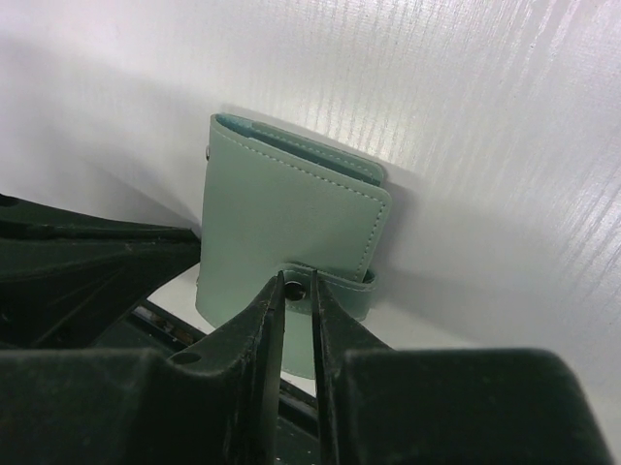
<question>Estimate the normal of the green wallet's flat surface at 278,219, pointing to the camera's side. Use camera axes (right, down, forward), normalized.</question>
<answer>x=-0.42, y=0.40, z=-0.82</answer>
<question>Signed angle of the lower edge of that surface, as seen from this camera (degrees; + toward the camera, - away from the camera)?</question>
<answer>-25</answer>
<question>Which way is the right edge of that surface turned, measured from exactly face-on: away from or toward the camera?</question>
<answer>Toward</answer>
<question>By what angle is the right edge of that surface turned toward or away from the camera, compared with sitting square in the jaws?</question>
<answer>25 degrees toward</answer>
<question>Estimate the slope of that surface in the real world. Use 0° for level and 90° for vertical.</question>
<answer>2 degrees</answer>
